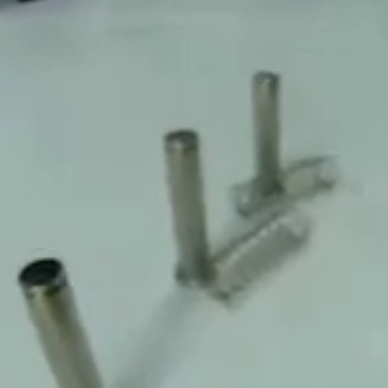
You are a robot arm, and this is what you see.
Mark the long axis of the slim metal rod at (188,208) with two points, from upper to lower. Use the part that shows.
(180,130) and (197,285)
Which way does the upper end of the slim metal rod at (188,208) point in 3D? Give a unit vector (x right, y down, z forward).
(-0.09, -0.87, -0.48)
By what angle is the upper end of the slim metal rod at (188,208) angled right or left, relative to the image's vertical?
6 deg left.
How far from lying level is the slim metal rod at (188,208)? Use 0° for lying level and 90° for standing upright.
90 deg.
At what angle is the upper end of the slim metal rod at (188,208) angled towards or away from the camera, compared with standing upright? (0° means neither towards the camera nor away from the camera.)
0 deg.
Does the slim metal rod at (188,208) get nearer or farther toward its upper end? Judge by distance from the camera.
Nearer.
